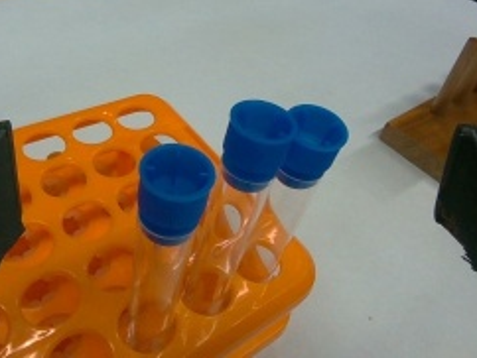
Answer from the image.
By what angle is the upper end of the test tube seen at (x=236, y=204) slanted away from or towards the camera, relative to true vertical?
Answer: away from the camera by 2 deg
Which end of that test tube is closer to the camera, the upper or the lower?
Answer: the upper end
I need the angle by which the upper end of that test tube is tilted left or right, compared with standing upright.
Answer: right by 1 deg
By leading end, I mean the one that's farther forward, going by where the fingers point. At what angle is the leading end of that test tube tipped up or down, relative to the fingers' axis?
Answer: down by 69 deg
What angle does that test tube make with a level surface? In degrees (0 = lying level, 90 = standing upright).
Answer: 88 deg
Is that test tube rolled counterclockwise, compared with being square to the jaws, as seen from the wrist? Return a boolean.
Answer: false
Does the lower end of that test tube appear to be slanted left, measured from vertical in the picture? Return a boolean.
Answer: true
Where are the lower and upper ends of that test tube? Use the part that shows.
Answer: (x=200, y=313) and (x=269, y=102)
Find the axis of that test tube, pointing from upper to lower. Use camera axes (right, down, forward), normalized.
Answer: [-0.22, 0.69, 0.69]
